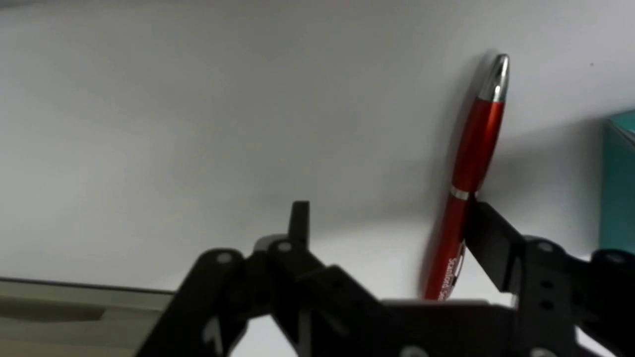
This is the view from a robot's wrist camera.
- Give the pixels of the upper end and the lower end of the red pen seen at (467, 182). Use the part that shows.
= (501, 54) and (435, 302)
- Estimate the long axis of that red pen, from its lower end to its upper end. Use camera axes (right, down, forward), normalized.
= x=0.02, y=-0.86, z=-0.51
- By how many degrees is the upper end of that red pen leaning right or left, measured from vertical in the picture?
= Right by 15 degrees
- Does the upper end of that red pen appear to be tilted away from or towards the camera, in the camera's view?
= Towards
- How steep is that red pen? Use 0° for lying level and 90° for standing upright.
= 0 degrees
